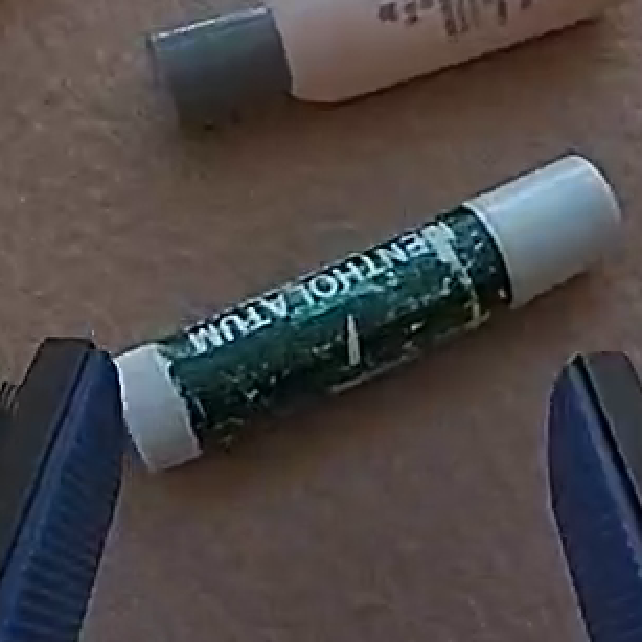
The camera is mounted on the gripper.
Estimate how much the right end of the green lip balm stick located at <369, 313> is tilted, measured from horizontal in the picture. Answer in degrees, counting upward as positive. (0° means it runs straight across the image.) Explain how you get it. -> Ends: right <614, 190>; left <121, 429>
Result: 26
